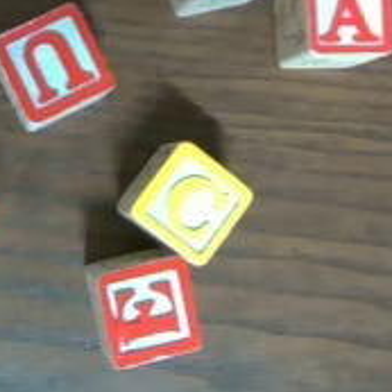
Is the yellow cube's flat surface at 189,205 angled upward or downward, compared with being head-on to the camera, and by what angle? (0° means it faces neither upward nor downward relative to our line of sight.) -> downward by 3 degrees
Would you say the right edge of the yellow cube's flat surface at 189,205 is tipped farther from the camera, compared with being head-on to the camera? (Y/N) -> Y
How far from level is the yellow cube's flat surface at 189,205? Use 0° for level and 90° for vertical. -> 1 degree
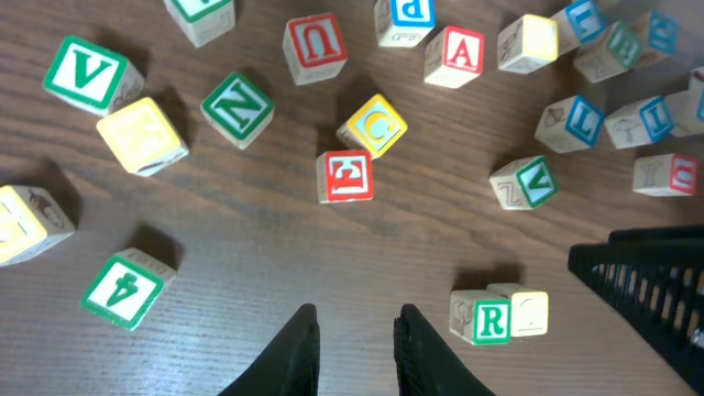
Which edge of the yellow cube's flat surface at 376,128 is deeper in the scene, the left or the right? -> the right edge
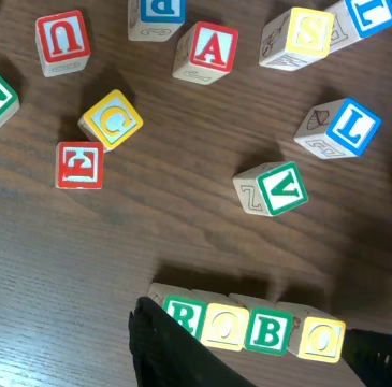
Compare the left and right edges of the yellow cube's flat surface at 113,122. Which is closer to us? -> the left edge
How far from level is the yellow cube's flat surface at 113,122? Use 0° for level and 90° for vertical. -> 1 degree
